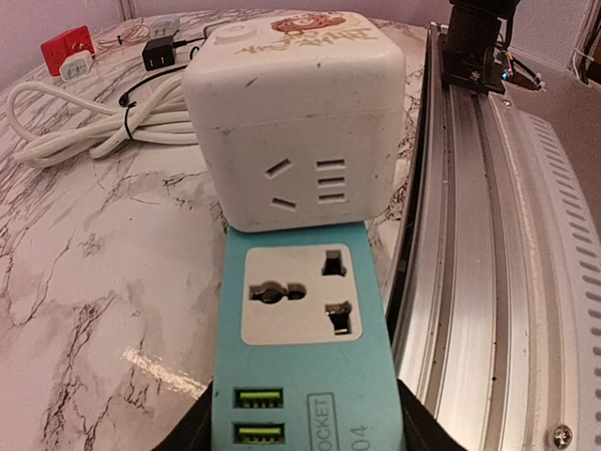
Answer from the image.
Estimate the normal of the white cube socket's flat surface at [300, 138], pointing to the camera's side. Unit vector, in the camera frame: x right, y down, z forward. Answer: [0.04, 0.72, -0.70]
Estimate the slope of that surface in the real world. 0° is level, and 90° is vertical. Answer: 87°.
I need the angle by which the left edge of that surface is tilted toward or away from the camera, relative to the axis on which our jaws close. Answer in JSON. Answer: {"direction": "toward", "degrees": 3}
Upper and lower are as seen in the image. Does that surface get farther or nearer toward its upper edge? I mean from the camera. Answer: Nearer.
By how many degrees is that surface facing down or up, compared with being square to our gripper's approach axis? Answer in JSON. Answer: {"direction": "down", "degrees": 23}
